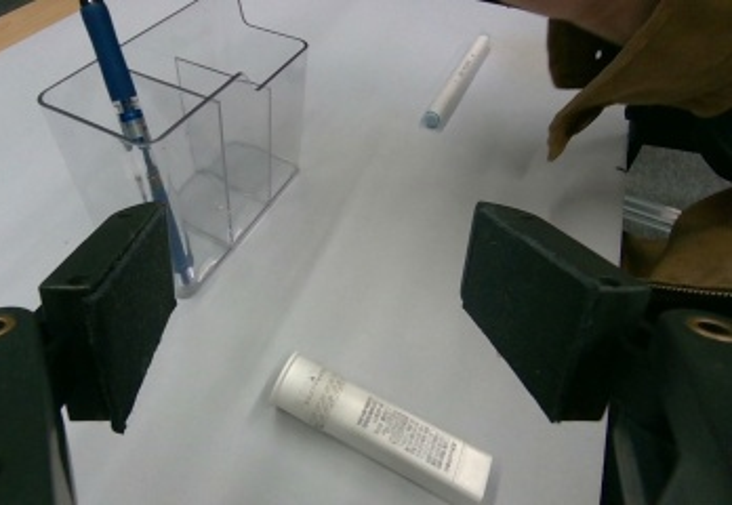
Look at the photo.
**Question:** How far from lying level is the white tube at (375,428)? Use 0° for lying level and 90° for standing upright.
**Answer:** 2 degrees

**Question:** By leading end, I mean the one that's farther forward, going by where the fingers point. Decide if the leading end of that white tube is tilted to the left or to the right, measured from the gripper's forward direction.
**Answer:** to the left

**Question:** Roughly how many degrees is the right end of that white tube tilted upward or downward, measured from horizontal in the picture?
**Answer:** downward by 28 degrees

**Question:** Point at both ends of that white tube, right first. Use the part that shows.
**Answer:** (486,487) and (278,377)

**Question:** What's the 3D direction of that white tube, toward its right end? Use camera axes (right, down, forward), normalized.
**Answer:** x=0.91, y=0.40, z=-0.10

